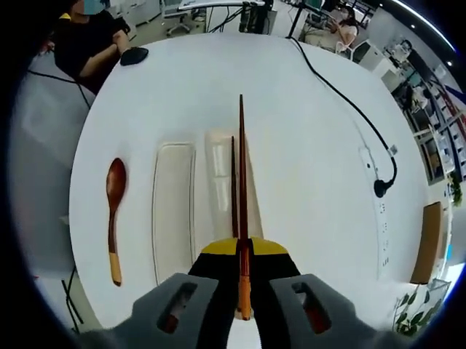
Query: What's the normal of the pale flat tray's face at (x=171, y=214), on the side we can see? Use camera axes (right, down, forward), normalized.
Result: [0.06, -0.30, -0.95]
